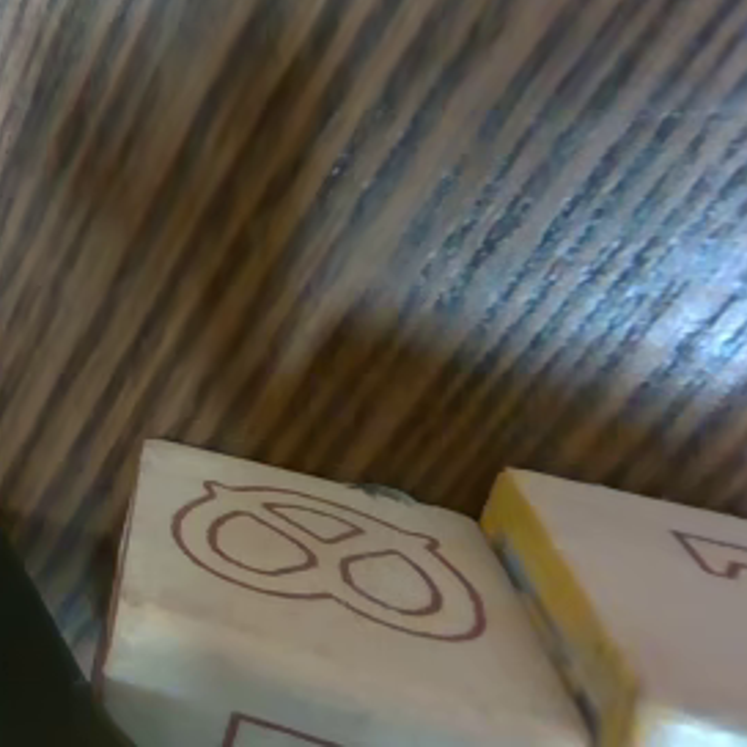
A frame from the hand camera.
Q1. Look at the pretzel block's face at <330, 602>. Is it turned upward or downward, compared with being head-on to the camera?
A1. Up

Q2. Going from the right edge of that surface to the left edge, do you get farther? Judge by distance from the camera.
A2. No

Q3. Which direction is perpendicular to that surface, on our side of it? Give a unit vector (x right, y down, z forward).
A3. x=0.26, y=-0.90, z=-0.35

